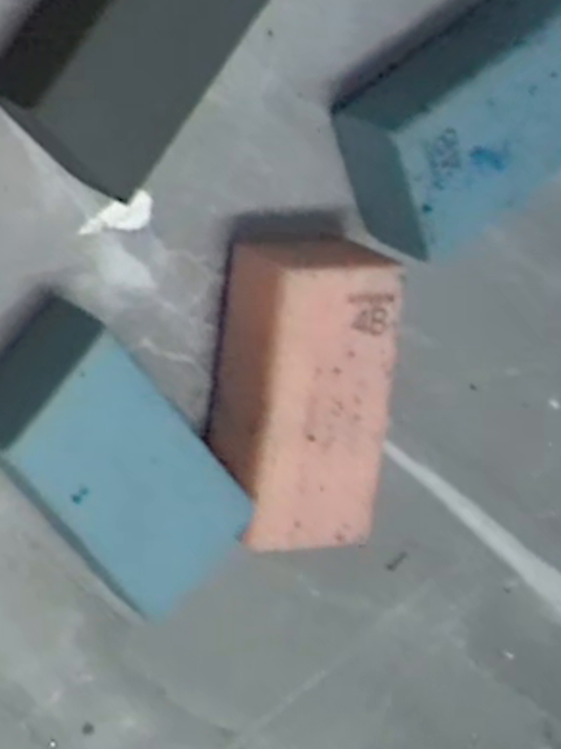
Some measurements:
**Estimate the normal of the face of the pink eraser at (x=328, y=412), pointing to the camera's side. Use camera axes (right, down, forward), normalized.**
[0.72, 0.40, -0.56]

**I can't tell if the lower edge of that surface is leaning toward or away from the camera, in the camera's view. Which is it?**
Away from the camera.

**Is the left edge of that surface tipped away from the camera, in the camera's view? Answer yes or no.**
No.

